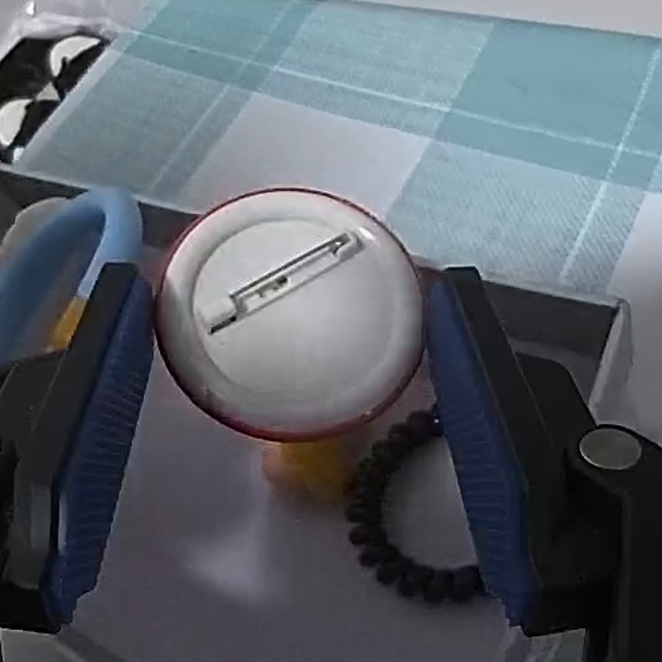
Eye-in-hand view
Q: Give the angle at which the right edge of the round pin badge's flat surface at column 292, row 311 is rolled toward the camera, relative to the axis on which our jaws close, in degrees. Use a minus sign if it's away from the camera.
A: 0
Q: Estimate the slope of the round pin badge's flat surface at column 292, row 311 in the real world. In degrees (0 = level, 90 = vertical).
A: 24°.
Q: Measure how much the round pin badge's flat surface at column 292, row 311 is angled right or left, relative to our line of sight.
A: 0°.
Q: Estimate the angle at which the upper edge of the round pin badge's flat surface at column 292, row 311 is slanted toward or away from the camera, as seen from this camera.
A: Away from the camera by 18°.
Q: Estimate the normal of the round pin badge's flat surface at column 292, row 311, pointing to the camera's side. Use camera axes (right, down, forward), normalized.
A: x=0.04, y=-0.29, z=-0.96
